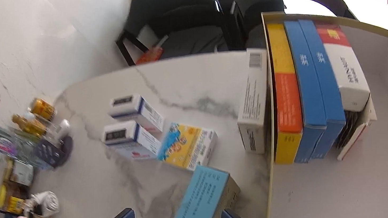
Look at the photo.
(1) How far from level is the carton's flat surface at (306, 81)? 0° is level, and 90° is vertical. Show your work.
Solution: Normal (right, down, forward): (-0.35, -0.53, -0.77)
Up: (-0.34, -0.54, -0.77)
Result: 1 deg
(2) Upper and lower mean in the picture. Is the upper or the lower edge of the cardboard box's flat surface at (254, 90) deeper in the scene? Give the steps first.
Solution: Normal (right, down, forward): (-0.33, -0.55, -0.77)
Result: The upper edge
